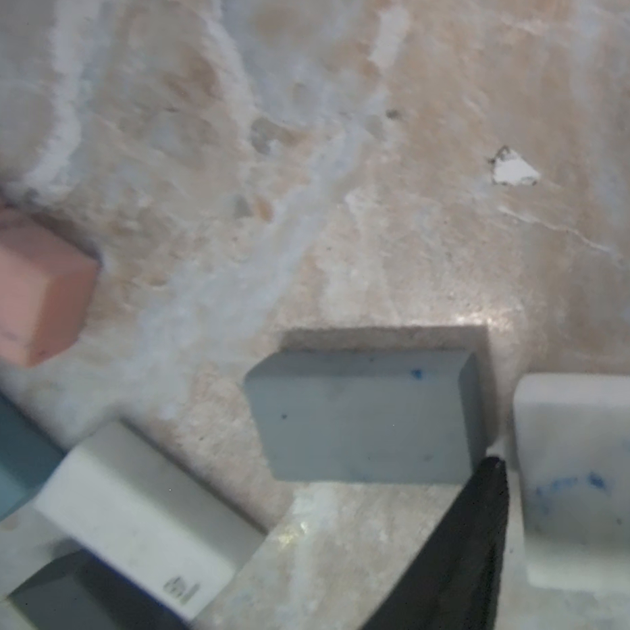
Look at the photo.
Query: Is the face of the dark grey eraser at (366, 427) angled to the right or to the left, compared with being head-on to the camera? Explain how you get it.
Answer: Normal (right, down, forward): [-0.57, 0.37, -0.73]
Result: To the left
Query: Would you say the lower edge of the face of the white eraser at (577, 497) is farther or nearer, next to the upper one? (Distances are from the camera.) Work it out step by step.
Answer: Normal (right, down, forward): [-0.57, 0.40, -0.72]
Result: Farther
